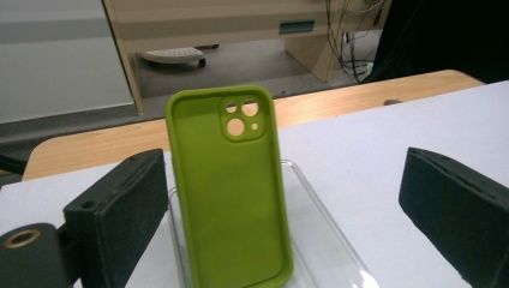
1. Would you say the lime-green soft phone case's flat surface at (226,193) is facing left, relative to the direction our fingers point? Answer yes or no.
No.
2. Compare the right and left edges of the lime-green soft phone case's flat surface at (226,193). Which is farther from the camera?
Right.
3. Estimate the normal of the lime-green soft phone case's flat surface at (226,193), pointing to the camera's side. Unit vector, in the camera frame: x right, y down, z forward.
[0.32, 0.03, -0.95]
